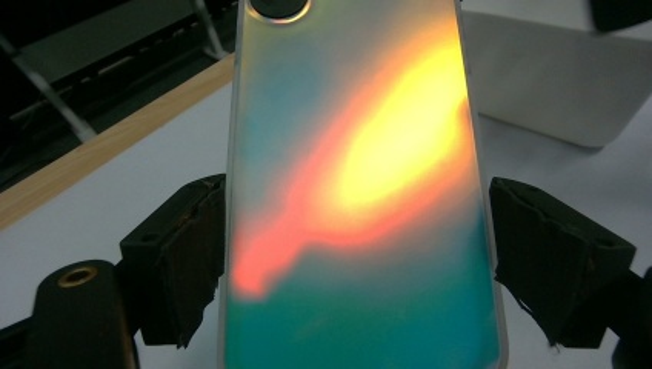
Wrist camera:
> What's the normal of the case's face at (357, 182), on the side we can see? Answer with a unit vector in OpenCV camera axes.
x=0.03, y=-0.19, z=-0.98
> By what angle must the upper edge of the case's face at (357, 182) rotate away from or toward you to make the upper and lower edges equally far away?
turn it toward me by 12 deg
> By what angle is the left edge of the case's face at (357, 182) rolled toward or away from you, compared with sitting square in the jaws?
toward by 2 deg
